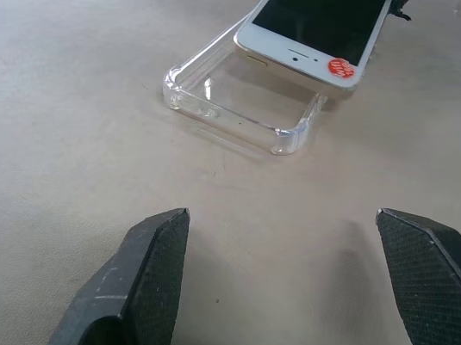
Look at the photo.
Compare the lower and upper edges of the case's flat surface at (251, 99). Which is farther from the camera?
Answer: Upper
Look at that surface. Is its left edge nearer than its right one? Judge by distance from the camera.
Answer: Yes
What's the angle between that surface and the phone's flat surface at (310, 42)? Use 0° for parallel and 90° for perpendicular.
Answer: 9 degrees
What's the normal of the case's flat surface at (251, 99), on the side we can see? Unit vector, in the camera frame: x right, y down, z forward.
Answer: (0.07, -0.65, -0.75)
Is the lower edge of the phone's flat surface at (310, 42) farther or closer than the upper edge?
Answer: Closer
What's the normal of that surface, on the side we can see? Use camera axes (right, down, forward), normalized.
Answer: (0.04, -0.52, -0.85)
